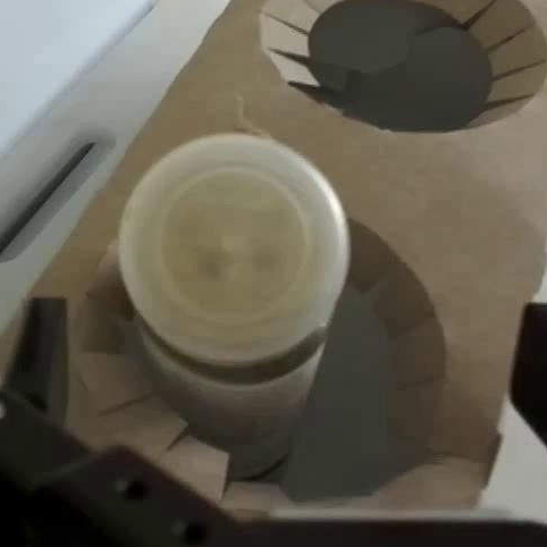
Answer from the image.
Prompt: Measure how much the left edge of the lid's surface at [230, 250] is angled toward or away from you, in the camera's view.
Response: 0°.

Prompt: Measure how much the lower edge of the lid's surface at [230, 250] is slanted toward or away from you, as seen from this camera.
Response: 11° toward me.

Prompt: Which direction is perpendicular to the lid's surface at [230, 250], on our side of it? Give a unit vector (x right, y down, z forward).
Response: [0.05, -0.16, -0.99]

